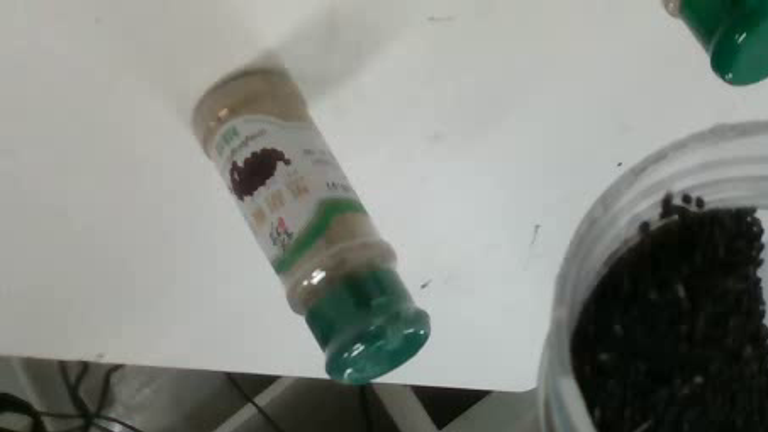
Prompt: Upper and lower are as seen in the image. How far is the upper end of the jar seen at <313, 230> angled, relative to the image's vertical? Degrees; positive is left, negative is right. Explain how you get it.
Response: Ends: upper <230, 76>; lower <389, 370>
Result: 29

